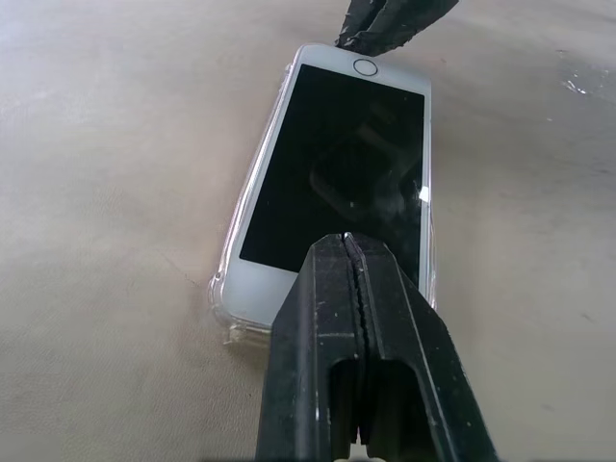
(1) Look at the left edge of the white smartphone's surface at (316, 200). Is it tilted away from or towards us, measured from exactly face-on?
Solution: Towards.
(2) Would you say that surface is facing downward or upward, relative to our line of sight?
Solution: Up.
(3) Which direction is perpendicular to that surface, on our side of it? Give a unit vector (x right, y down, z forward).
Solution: [0.18, -0.51, -0.84]
